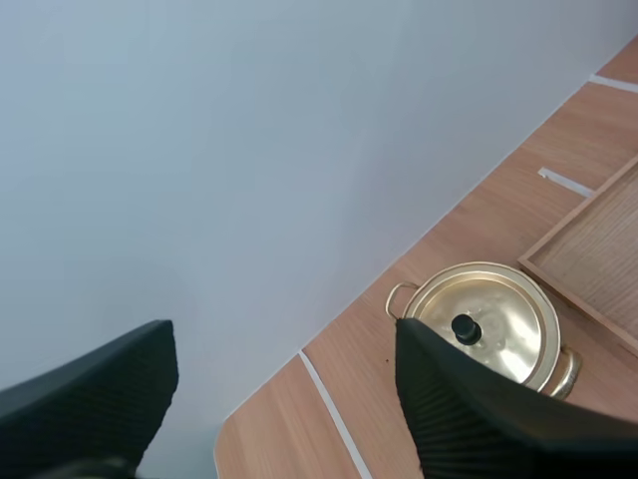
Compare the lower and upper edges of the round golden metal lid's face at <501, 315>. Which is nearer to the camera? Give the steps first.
Normal (right, down, forward): x=-0.55, y=-0.54, z=-0.64
Result: lower
